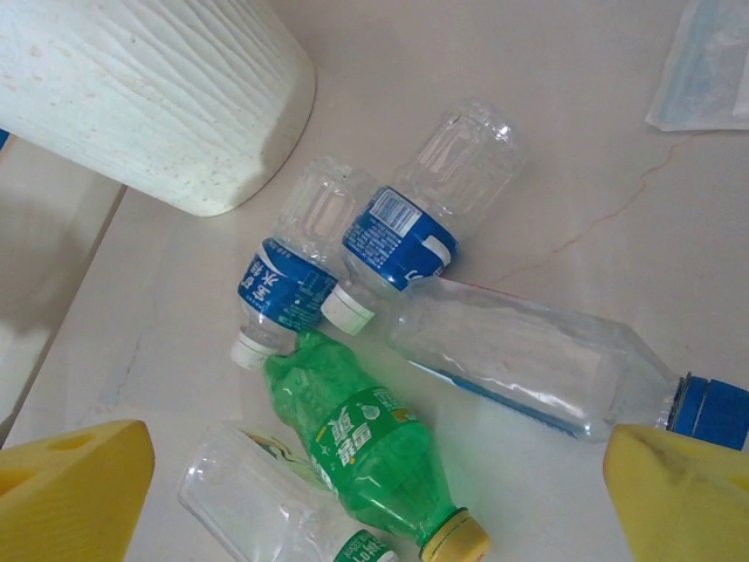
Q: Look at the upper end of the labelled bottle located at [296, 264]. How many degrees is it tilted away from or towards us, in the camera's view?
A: Towards us by 6°.
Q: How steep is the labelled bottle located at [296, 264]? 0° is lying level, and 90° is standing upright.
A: 8°.
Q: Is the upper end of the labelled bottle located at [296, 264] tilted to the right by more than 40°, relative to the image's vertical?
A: No.
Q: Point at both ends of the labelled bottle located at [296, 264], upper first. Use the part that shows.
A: [341, 160] and [251, 370]
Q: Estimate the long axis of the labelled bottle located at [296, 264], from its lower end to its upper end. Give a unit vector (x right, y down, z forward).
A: (0.40, -0.91, -0.06)
